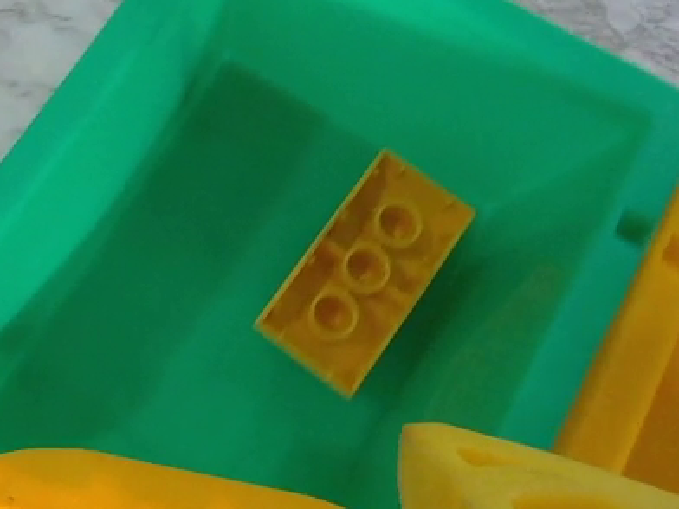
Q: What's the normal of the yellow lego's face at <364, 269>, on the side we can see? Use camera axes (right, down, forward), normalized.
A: x=0.22, y=-0.19, z=-0.96
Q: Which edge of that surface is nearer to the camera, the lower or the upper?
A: Lower
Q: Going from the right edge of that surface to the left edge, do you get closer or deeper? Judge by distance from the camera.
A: Closer
